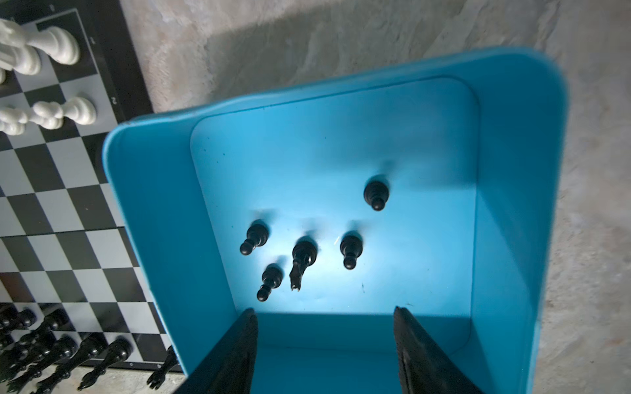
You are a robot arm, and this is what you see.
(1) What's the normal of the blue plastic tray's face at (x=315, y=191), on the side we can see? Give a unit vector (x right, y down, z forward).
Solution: (-0.19, 0.30, -0.93)
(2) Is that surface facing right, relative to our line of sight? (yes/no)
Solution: no
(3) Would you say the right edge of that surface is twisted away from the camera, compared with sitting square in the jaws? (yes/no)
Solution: no
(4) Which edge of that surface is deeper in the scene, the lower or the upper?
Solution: lower
